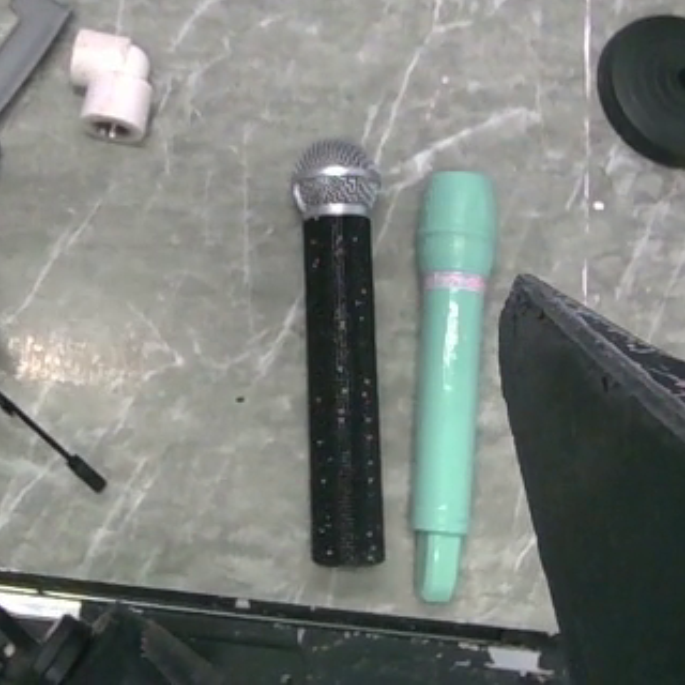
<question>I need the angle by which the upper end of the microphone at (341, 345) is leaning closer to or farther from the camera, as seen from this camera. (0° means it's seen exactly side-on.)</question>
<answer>5° farther</answer>
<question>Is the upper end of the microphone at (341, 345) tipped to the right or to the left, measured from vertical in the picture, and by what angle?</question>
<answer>1° left</answer>
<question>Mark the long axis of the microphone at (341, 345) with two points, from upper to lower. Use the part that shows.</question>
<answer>(337, 139) and (345, 566)</answer>
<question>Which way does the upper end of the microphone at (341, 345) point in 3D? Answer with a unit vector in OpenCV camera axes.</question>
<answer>[-0.02, -1.00, 0.08]</answer>
